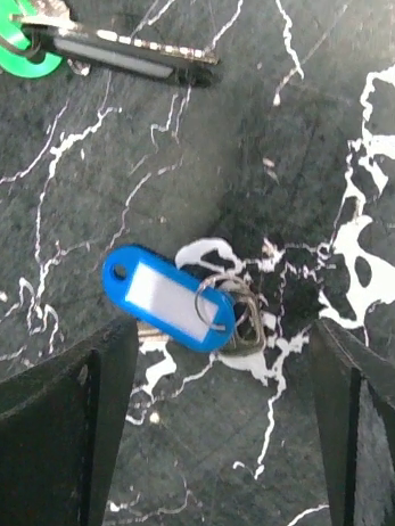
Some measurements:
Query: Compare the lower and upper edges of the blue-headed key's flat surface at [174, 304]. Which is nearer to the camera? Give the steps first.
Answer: Normal (right, down, forward): x=-0.33, y=0.25, z=-0.91
Result: Upper
